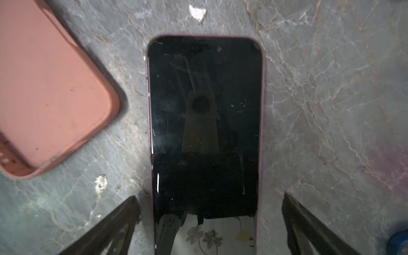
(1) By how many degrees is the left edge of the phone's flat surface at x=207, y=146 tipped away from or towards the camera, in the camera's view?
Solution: 5 degrees towards
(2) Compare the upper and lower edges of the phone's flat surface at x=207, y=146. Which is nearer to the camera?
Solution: Upper
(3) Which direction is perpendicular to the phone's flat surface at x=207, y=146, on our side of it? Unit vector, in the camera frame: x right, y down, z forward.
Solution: (0.06, 0.14, -0.99)
